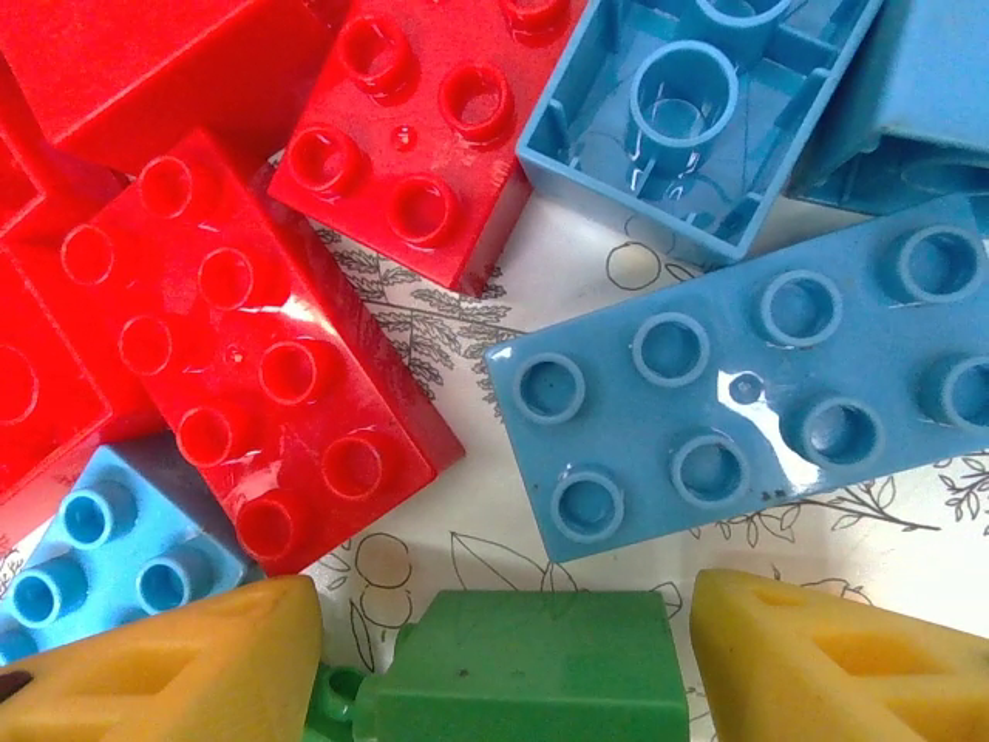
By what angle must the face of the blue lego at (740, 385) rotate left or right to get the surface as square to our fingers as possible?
turn it 12° right
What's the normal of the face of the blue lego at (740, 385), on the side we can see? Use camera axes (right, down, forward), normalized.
(-0.20, 0.04, -0.98)
